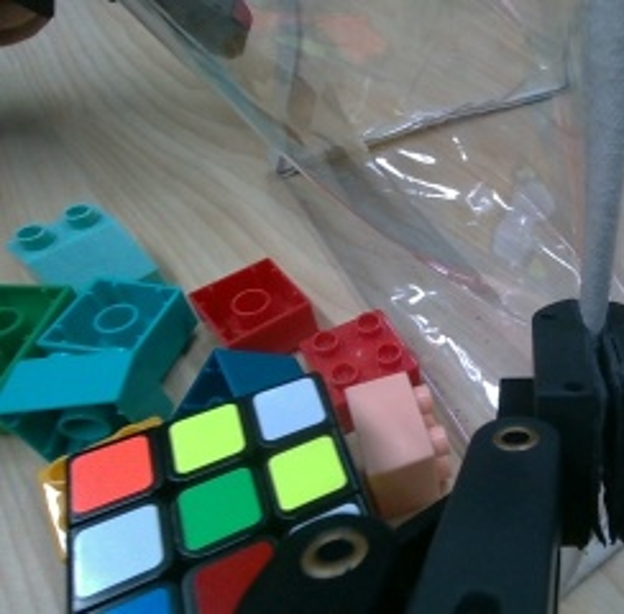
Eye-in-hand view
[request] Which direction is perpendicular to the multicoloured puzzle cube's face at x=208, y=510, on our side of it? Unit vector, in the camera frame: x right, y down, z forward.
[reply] [-0.15, -0.72, -0.68]
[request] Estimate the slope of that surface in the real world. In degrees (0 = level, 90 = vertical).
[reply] 4°.
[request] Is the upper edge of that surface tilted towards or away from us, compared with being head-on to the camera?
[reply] Away.
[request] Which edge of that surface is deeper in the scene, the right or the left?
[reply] Left.
